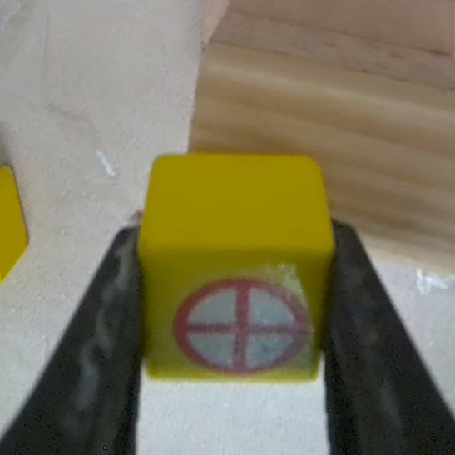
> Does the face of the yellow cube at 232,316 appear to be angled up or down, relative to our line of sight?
down
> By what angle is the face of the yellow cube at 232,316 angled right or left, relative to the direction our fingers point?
0°
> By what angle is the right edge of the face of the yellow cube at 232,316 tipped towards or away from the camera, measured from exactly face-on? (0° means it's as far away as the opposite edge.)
away from the camera by 1°
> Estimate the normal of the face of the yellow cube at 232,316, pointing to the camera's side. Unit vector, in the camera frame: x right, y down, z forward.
x=0.00, y=0.59, z=-0.80
